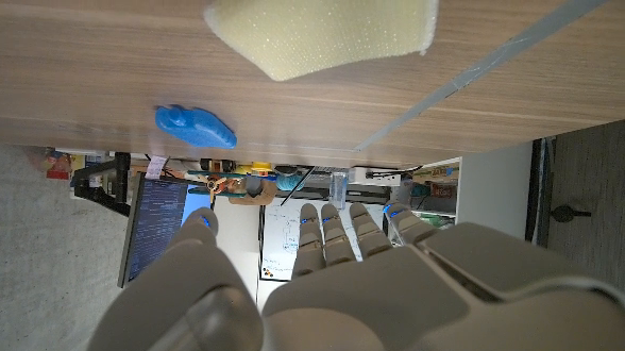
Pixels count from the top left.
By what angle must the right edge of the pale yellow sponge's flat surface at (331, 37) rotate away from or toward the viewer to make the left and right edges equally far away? 0°
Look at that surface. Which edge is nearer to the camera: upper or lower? Upper
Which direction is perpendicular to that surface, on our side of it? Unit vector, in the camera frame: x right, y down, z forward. (-0.05, 0.98, -0.17)
